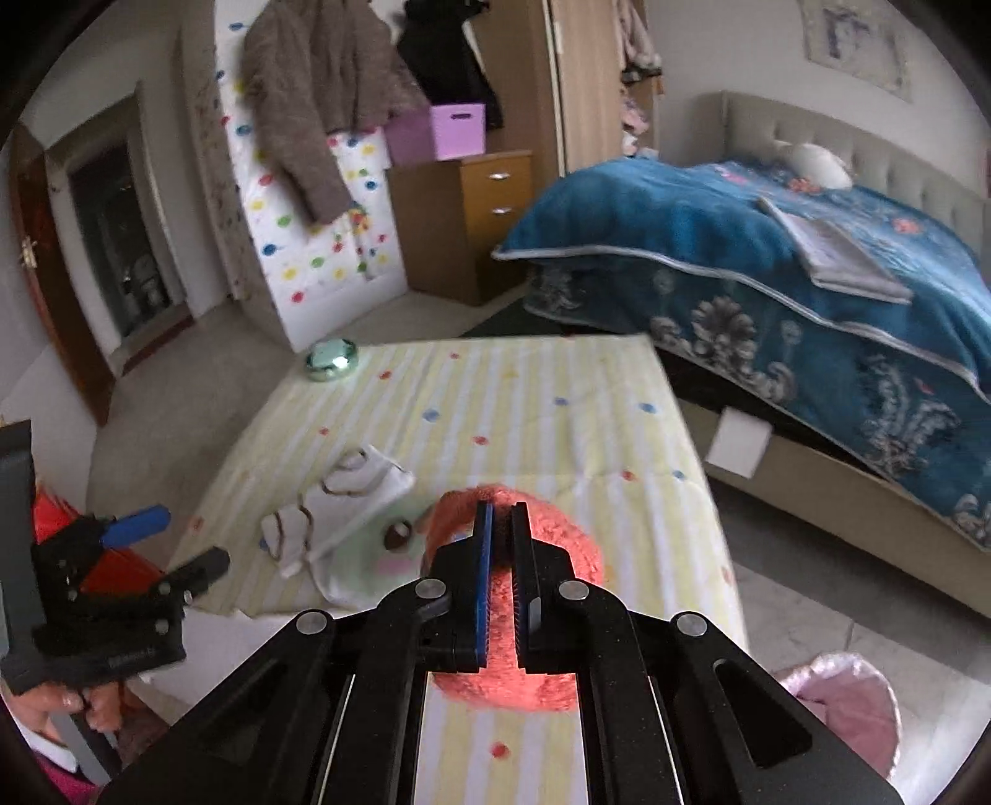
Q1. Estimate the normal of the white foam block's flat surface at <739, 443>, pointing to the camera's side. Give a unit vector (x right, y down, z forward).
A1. [-0.60, 0.43, -0.68]

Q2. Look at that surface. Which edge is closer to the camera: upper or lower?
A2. The upper edge.

